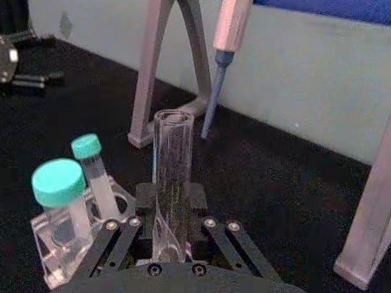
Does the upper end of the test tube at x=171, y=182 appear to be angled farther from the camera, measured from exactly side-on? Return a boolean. False
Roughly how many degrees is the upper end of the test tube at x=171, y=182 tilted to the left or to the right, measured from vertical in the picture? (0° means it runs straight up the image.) 1° to the right.
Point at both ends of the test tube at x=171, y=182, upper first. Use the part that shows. x=172, y=110 and x=170, y=262
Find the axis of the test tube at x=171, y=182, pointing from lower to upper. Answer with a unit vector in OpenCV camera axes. [0.03, -0.94, -0.35]
